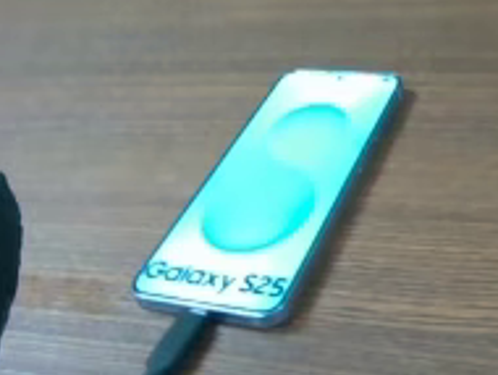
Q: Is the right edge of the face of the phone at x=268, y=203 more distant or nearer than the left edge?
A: nearer
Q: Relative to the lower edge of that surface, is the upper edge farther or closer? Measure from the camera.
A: farther
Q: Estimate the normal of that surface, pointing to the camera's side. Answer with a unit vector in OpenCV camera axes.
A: (-0.29, -0.73, -0.62)
